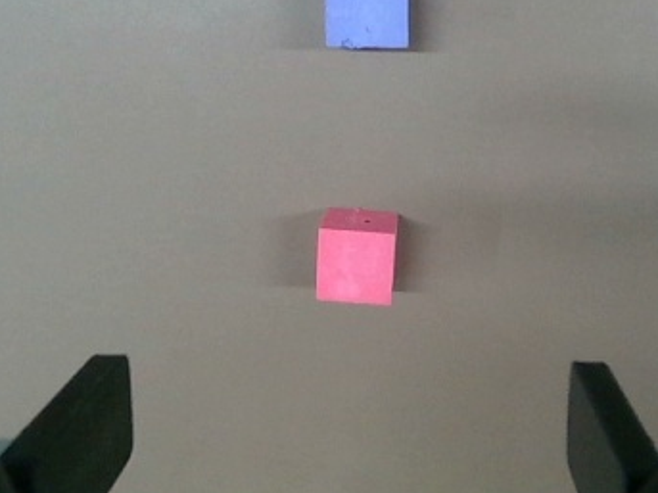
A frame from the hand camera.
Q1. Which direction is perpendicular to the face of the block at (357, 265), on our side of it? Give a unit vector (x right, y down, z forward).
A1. [-0.13, 0.30, -0.94]

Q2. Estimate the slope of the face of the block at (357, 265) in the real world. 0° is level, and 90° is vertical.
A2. 1°.

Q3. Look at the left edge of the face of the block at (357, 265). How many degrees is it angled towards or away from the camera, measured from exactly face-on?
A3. 6° away.

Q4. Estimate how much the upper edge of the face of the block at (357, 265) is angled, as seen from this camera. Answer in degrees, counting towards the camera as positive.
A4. 19

